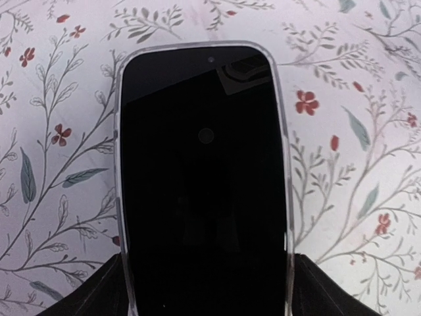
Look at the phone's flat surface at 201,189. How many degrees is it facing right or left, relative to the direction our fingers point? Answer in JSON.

{"direction": "right", "degrees": 6}

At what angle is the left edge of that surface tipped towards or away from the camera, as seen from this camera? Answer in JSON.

{"direction": "towards", "degrees": 3}

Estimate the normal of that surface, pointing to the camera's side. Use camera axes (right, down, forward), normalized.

(0.09, -0.13, -0.99)

